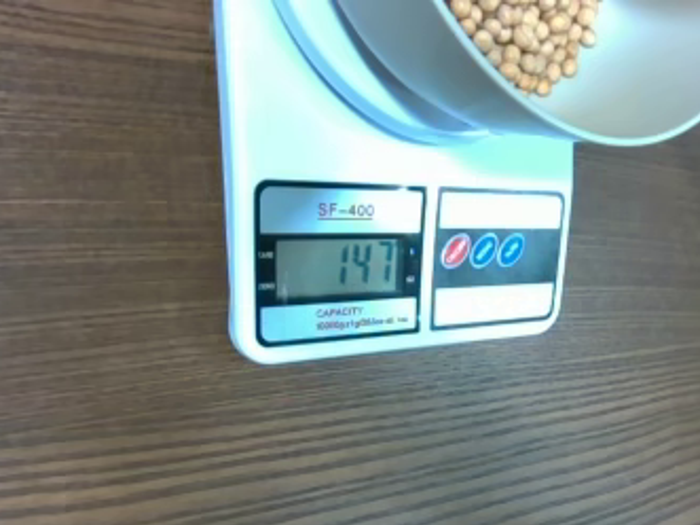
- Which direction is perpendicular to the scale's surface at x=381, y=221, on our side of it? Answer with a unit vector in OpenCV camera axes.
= x=0.48, y=0.09, z=-0.87
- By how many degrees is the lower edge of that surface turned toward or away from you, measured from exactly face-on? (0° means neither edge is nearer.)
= away from me by 3 deg
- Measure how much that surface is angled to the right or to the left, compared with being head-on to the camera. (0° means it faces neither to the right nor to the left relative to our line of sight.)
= to the right by 31 deg
